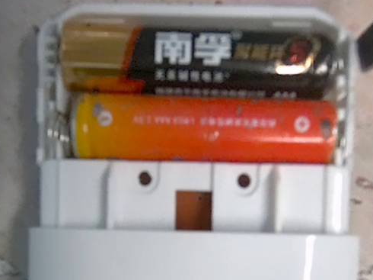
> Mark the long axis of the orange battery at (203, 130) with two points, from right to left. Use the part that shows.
(338, 132) and (71, 128)
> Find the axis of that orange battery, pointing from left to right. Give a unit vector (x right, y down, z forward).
(1.00, 0.02, -0.01)
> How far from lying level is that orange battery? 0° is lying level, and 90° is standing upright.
2°
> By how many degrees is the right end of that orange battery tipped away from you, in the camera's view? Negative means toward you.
1
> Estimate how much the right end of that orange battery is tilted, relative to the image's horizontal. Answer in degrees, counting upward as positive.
-1
